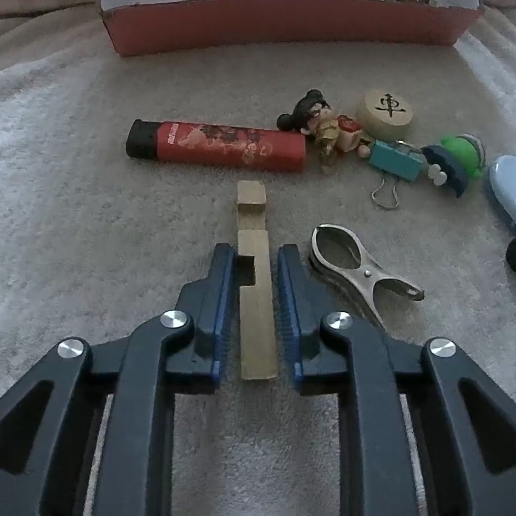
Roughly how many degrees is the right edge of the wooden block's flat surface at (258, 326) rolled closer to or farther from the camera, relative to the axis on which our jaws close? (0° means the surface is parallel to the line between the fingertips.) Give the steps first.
Normal (right, down, forward): (0.00, -0.28, -0.96)
Line between the fingertips: (1.00, 0.00, 0.03)
Result: Closer to the camera by 2°.
